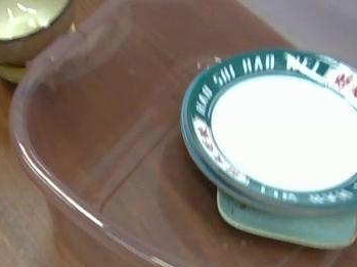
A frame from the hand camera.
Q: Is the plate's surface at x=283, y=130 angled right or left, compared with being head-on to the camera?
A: right
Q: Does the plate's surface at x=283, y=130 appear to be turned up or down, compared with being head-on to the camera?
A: up
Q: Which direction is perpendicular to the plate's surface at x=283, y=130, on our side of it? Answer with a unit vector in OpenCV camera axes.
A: x=0.15, y=-0.66, z=-0.73
